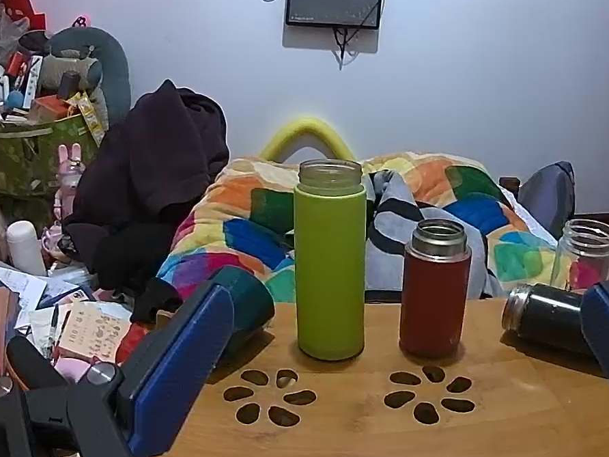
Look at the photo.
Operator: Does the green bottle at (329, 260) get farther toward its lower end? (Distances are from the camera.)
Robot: Yes.
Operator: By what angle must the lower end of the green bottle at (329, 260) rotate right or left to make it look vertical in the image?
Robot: Turn it right by 1°.
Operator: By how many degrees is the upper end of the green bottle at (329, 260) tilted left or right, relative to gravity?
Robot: Right by 1°.
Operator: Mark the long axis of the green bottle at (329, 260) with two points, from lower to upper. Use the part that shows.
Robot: (328, 360) and (332, 160)
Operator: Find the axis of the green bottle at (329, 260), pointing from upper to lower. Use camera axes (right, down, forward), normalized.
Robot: (-0.02, 0.94, 0.34)
